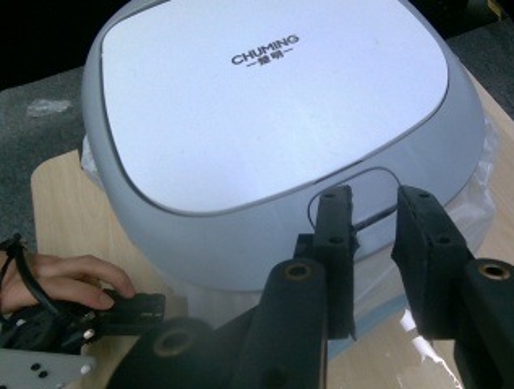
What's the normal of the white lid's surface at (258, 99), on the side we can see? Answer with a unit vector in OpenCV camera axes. [-0.23, -0.43, -0.87]
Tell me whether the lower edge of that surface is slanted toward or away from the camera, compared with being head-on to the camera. Toward
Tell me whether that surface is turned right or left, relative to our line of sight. Left
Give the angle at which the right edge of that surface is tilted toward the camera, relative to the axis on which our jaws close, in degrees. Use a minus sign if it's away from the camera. 1
